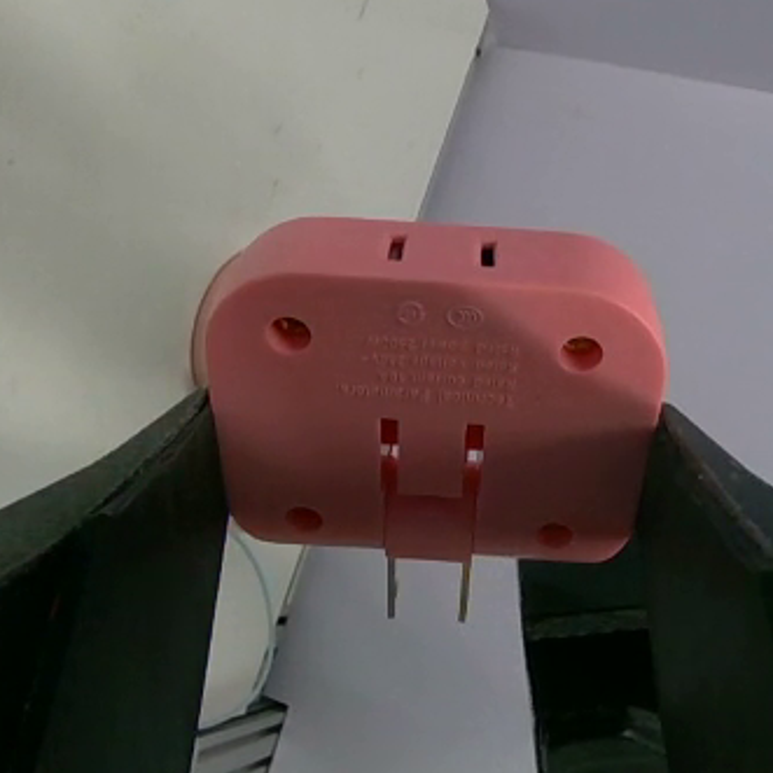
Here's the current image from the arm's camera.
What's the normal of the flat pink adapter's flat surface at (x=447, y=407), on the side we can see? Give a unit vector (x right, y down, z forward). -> [-0.10, 0.61, -0.79]
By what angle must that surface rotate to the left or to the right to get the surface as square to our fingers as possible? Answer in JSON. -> {"turn": "none", "degrees": 0}
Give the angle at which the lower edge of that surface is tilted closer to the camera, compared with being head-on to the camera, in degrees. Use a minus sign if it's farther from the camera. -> -39
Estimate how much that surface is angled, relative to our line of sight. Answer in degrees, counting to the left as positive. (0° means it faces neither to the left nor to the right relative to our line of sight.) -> 3
